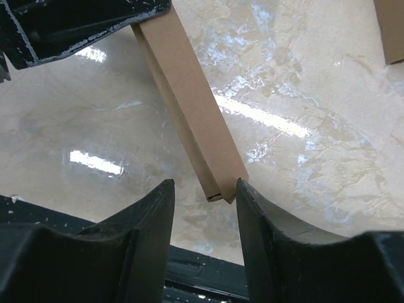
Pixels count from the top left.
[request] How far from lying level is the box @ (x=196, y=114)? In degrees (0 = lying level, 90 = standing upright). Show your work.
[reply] Ends: lower (x=234, y=201); upper (x=152, y=16)
Axis, upper to lower (right, down, forward): (0.41, 0.91, 0.11)
Up: (0.07, 0.08, -0.99)
Result: 0°.
